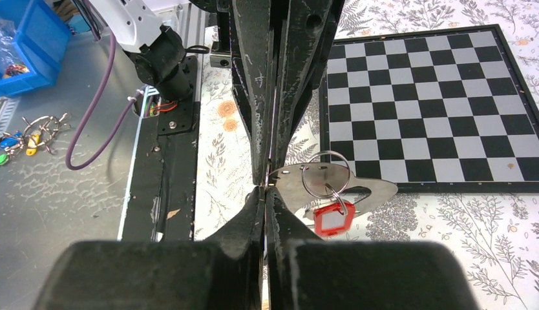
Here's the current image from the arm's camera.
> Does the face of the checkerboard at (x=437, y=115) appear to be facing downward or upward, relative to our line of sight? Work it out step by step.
Normal (right, down, forward): x=-0.17, y=-0.46, z=-0.87
Result: up
